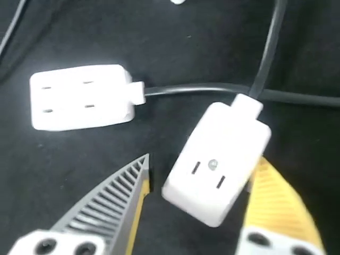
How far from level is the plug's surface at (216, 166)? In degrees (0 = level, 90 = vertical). 2 degrees
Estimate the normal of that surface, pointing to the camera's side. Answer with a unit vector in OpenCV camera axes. x=-0.18, y=-0.05, z=-0.98
